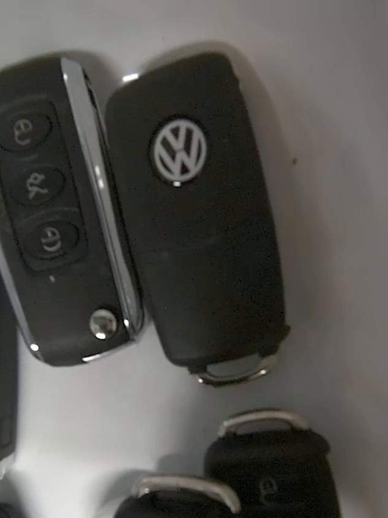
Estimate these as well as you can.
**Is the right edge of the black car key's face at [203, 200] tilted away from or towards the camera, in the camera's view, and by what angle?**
5° towards

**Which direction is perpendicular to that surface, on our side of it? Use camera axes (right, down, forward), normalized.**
[-0.11, 0.01, -0.99]

